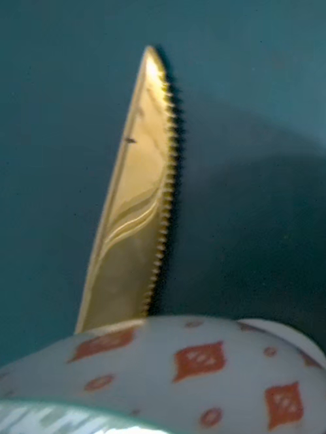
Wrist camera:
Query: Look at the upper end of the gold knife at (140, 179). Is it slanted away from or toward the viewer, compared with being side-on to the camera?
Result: Toward
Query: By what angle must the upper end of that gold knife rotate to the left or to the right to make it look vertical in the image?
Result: Turn it left by 9°
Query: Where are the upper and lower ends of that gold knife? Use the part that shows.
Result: (161, 48) and (117, 325)
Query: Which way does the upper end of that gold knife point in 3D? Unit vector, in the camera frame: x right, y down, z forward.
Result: [0.04, -0.80, -0.60]
